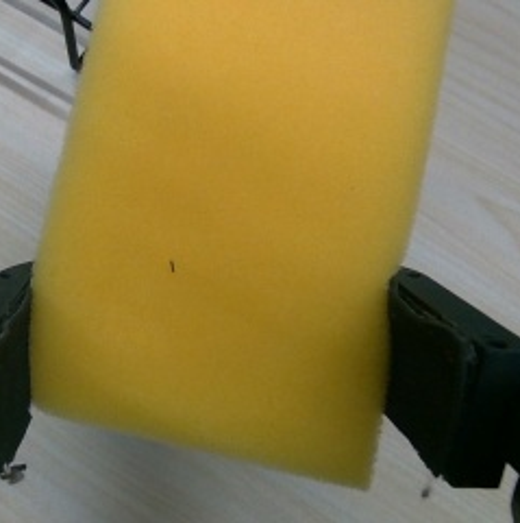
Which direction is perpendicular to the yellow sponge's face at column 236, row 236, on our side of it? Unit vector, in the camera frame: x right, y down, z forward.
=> (0.18, 0.00, -0.98)
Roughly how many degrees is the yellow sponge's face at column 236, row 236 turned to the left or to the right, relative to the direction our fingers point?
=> 2° left
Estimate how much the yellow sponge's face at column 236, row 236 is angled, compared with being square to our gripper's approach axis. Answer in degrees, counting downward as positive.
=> -18
